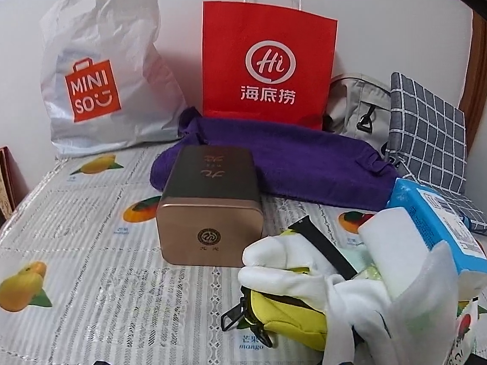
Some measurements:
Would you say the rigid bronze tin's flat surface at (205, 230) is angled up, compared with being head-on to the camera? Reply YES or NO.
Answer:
NO
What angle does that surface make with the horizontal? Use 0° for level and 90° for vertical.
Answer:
87 degrees
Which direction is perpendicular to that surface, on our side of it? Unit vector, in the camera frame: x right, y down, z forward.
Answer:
x=0.05, y=0.44, z=-0.90
